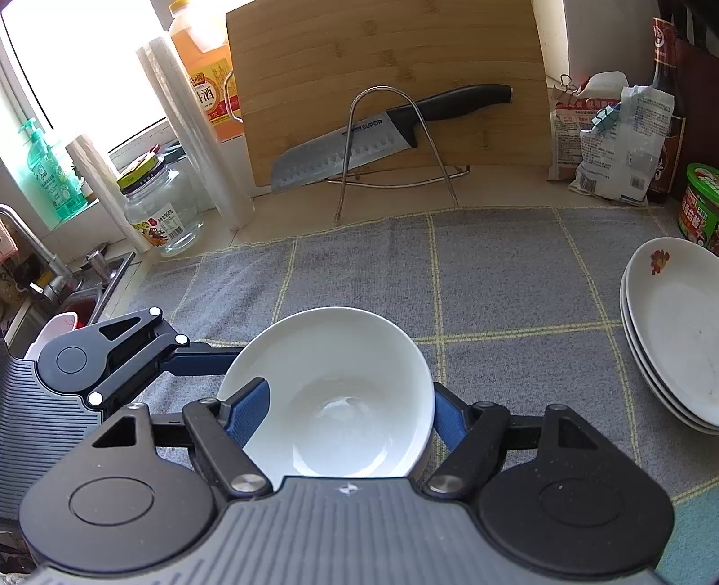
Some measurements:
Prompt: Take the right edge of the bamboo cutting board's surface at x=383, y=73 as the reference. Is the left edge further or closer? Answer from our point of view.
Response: Further

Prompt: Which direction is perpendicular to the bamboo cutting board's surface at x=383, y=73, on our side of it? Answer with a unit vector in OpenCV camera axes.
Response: [-0.25, 0.46, -0.85]

